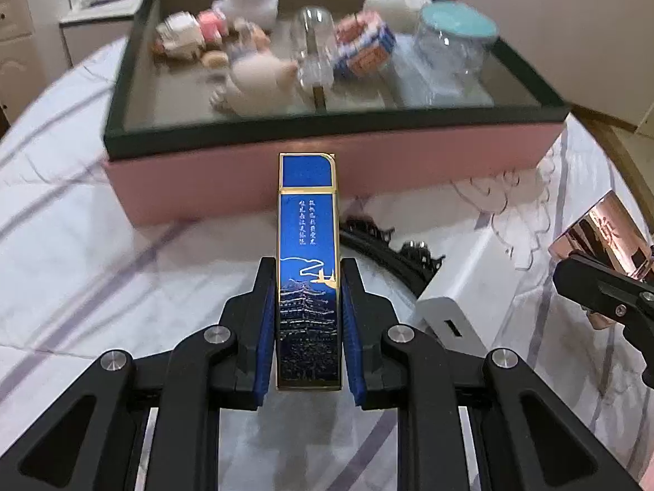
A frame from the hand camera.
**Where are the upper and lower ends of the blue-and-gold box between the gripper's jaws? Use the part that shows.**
column 309, row 153 and column 308, row 389

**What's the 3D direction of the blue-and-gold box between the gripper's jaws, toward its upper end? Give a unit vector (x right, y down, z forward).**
x=-0.01, y=-1.00, z=0.10

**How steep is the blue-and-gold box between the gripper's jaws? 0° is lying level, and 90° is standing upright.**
24°.

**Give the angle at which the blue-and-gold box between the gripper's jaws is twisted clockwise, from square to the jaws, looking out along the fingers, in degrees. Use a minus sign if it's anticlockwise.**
0

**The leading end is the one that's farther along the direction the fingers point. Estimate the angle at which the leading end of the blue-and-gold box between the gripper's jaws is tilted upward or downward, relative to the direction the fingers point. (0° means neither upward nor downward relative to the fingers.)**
58° up.

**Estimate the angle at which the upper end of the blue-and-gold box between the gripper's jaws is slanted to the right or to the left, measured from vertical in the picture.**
0°.

